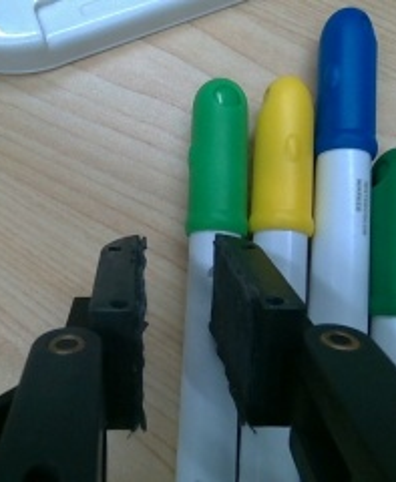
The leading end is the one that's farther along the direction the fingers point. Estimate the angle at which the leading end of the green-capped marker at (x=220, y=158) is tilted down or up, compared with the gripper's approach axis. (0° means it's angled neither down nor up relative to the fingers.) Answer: 61° up
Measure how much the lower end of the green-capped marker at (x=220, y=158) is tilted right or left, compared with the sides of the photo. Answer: 3° left
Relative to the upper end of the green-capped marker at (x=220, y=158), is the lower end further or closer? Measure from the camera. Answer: Closer
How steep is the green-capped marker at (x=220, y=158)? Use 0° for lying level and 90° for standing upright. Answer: 0°
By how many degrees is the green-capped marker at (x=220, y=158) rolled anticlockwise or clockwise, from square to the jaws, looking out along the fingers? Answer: 5° clockwise
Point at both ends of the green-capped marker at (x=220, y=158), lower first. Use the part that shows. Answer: (x=216, y=233) and (x=225, y=79)
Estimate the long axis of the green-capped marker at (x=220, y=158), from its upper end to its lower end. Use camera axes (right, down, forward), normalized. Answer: [-0.06, 0.98, -0.20]
